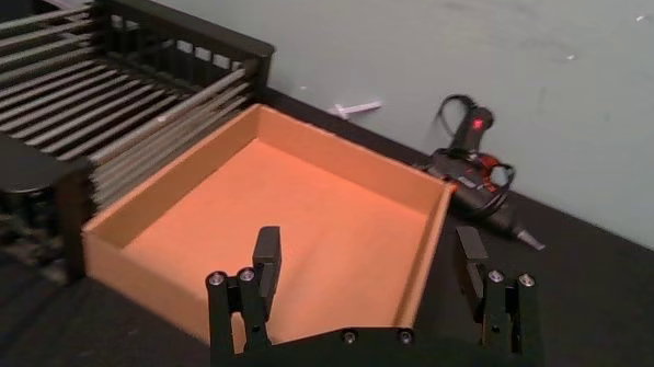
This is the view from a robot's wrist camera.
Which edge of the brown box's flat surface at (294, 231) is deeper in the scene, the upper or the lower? upper
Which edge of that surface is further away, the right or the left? right
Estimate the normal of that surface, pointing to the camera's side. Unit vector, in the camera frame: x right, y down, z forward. x=0.19, y=-0.76, z=-0.63
